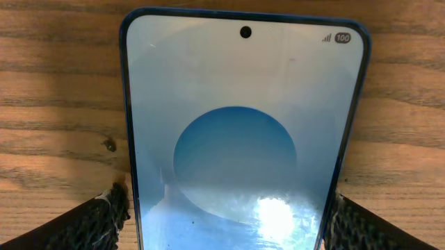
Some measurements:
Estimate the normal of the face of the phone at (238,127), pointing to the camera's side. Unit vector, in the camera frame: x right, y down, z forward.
(0.00, 0.31, -0.95)
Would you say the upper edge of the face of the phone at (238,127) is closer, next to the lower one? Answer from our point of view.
Yes.
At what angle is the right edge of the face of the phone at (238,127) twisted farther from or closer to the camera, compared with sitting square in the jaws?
Farther from the camera by 1 degree.
